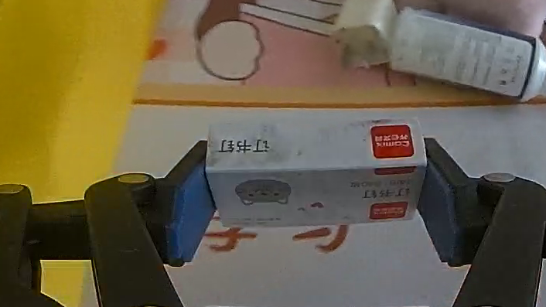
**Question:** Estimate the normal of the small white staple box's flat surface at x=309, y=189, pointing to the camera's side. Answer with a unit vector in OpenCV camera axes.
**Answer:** x=0.00, y=0.73, z=-0.68

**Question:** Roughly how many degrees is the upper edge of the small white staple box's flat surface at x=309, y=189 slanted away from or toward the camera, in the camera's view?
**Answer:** toward by 51 degrees

